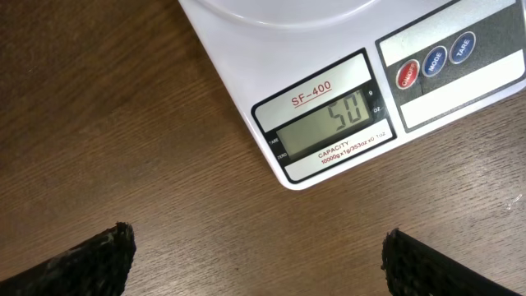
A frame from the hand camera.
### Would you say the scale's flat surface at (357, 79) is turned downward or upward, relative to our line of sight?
down

